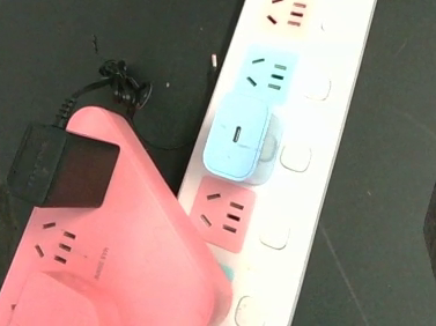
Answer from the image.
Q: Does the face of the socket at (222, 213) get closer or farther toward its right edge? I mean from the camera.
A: closer
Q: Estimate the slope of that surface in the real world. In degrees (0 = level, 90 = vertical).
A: 0°
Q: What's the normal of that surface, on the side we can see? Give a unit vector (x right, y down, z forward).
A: x=-0.25, y=-0.12, z=-0.96
